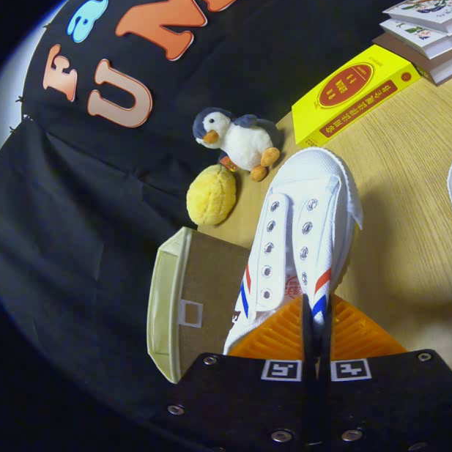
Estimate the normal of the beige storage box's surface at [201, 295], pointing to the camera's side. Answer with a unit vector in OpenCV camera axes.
x=0.43, y=-0.31, z=-0.85
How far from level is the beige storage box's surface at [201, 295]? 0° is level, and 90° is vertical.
87 degrees
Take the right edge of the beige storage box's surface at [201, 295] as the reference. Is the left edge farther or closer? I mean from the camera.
Closer
